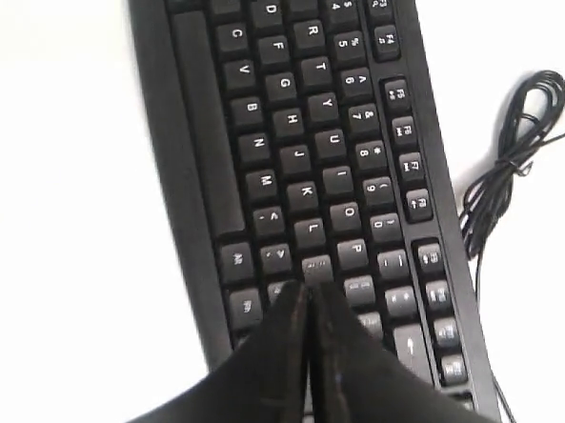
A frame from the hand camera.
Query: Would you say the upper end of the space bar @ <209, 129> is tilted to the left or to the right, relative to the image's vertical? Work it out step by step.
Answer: Ends: upper <186, 12>; lower <229, 235>
Result: To the left
